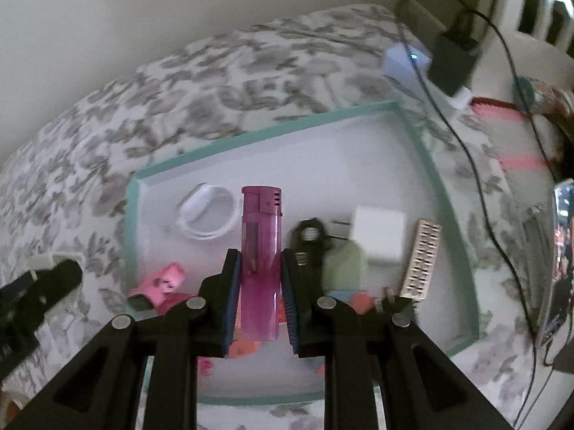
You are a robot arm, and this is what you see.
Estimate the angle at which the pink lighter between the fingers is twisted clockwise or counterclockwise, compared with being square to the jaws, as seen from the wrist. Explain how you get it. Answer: Ends: upper (261, 185); lower (259, 342)
Axis, lower to upper (right, down, forward): (0.00, -1.00, 0.09)
Fingers: (-0.11, -0.35, 0.93)
Result: 1° clockwise.
